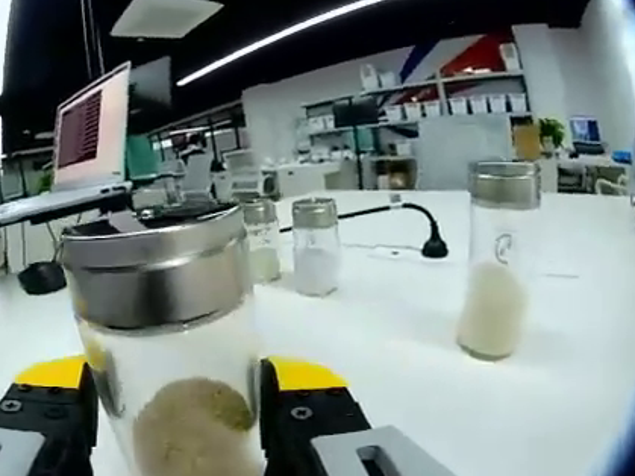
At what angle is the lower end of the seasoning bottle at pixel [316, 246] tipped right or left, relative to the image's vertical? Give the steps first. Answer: Ends: lower [315, 295]; upper [315, 198]
Result: 0°
